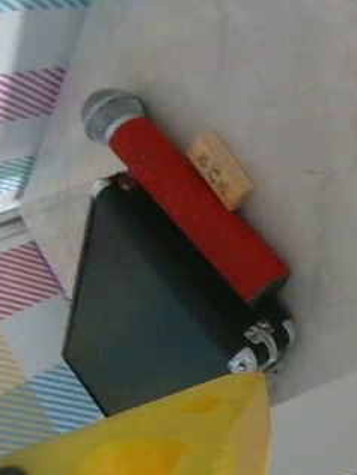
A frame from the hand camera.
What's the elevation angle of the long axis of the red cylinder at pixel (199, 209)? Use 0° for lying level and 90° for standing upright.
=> 1°.
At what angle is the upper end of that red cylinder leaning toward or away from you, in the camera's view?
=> Away by 24°.
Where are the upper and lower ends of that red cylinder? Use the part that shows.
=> (123, 121) and (271, 293)
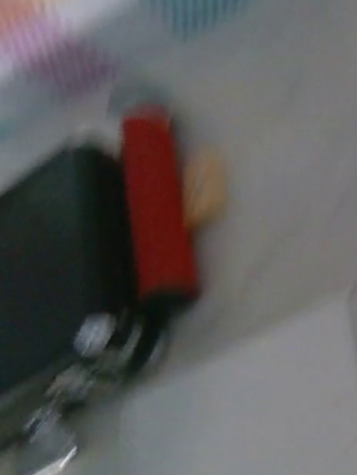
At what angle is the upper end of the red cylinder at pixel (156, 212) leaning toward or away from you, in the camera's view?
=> Away by 41°.
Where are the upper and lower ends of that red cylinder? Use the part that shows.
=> (142, 106) and (171, 312)
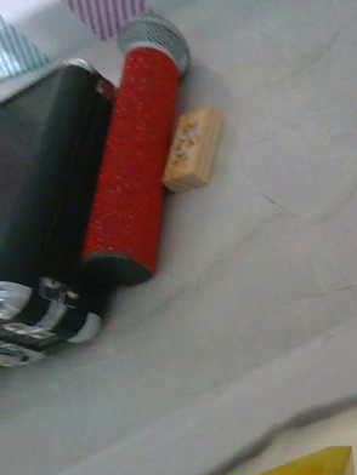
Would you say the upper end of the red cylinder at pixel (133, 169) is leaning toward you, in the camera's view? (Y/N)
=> N
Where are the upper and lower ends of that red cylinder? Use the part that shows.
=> (154, 48) and (113, 284)
